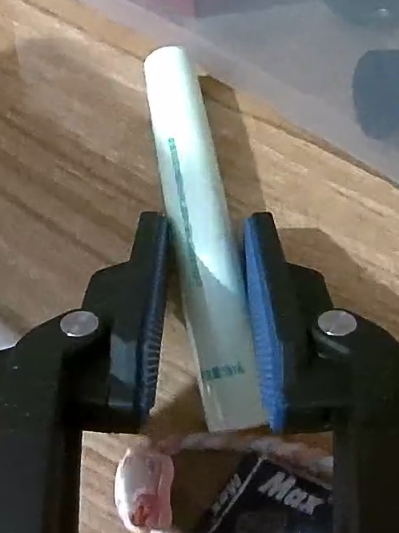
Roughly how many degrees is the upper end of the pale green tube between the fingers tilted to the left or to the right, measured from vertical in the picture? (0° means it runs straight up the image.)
To the left by 11°
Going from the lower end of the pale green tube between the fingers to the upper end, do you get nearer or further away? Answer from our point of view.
Further away
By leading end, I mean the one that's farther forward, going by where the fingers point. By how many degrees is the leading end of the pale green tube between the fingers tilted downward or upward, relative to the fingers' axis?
Upward by 39°
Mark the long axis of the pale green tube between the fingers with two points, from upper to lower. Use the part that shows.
(166, 47) and (238, 429)
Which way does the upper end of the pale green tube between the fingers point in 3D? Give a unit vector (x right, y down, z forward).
(-0.17, -0.94, 0.30)
